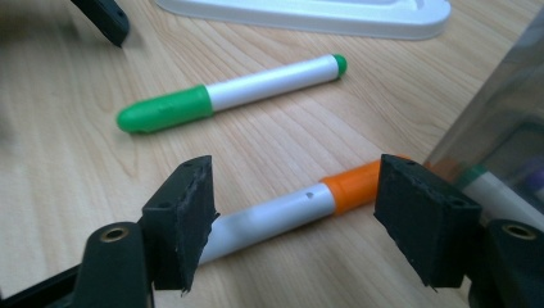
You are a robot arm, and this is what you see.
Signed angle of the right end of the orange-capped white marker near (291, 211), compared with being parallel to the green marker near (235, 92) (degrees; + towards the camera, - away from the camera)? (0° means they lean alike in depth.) 3
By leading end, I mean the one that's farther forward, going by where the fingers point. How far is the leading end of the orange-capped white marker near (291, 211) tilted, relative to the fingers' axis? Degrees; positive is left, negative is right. -72
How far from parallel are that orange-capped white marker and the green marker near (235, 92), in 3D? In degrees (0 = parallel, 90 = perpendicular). 4°
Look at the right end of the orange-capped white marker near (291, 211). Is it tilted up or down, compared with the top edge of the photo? up
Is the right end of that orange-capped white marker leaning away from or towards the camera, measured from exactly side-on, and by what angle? 15° away
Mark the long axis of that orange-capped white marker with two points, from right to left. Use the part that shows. (386, 175) and (195, 247)
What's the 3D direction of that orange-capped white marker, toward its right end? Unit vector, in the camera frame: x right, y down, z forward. [0.93, -0.29, 0.23]
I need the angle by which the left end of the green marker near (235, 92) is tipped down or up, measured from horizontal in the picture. 15° down
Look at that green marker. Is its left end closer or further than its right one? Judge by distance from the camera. closer
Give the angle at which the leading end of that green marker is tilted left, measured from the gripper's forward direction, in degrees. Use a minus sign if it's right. -68
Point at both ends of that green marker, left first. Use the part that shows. (117, 124) and (346, 62)
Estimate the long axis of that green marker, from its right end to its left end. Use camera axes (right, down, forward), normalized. [-0.90, 0.32, -0.29]
